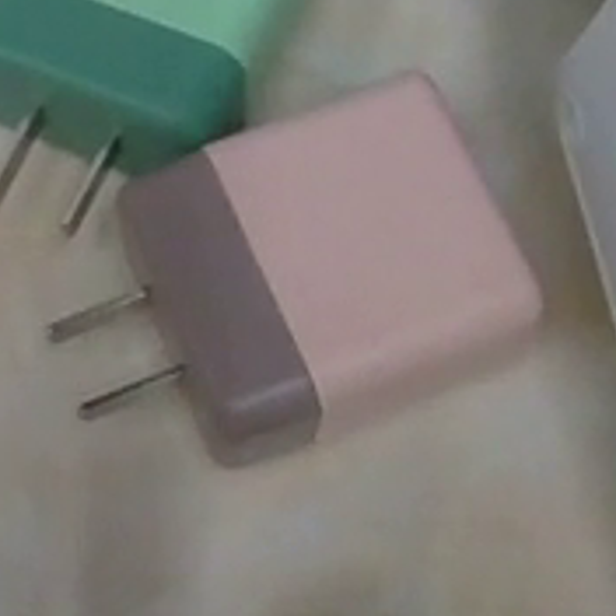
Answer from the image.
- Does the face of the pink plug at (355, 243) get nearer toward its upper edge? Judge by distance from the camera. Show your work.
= Normal (right, down, forward): x=0.08, y=-0.29, z=-0.95
Result: no
